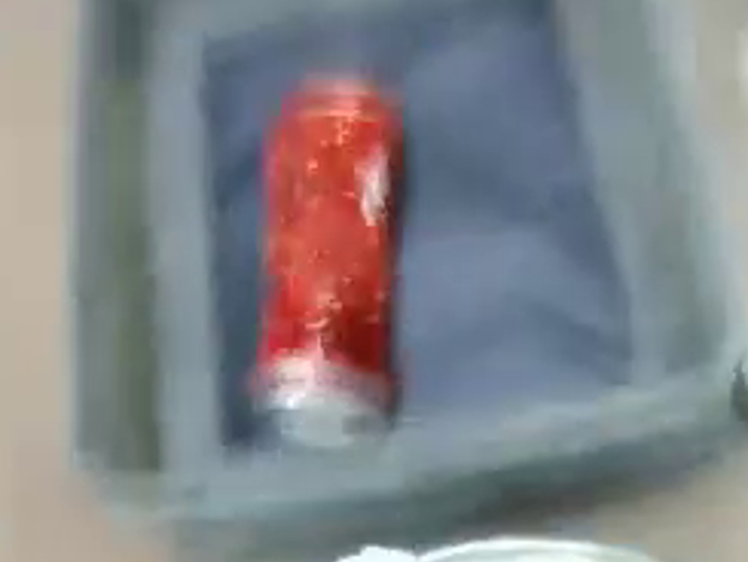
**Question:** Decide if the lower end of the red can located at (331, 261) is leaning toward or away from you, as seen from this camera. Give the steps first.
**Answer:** Ends: lower (328, 444); upper (337, 77)
Axis, upper to lower (right, down, forward): (-0.01, 0.93, -0.37)
Result: toward

